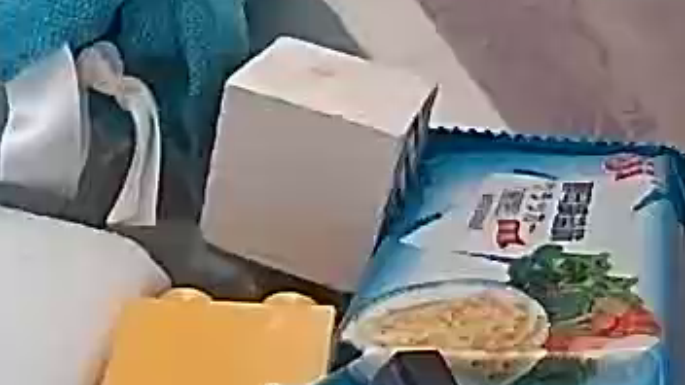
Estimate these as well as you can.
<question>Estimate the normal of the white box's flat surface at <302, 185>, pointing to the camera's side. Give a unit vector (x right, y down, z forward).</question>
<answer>(-0.26, 0.25, -0.93)</answer>
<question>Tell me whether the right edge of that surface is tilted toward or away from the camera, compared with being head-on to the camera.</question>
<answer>toward the camera</answer>
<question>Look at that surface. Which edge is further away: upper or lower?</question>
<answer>the lower edge</answer>
